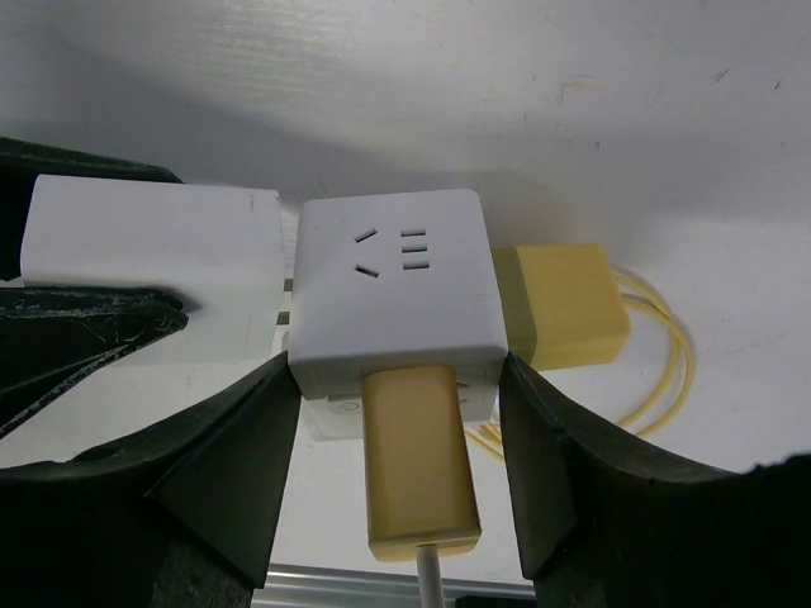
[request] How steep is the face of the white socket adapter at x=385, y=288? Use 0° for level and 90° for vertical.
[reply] 67 degrees
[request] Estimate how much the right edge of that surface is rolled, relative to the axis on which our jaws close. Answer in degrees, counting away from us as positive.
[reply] -1
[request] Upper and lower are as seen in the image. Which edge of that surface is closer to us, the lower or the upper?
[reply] The lower edge
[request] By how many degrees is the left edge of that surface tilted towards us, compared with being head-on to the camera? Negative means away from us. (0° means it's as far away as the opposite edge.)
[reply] -6
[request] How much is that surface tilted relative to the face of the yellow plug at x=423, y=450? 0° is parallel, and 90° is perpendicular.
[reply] 6 degrees
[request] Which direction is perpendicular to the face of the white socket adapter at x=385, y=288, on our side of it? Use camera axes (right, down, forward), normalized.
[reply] (-0.05, -0.54, -0.84)
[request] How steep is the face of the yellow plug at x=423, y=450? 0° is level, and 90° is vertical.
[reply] 62 degrees
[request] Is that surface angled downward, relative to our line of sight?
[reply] No
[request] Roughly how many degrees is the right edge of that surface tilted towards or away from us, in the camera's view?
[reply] 0 degrees
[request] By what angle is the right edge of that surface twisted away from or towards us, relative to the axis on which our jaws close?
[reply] 0 degrees
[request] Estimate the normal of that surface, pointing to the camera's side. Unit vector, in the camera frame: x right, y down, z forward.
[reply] (-0.03, -0.45, -0.89)
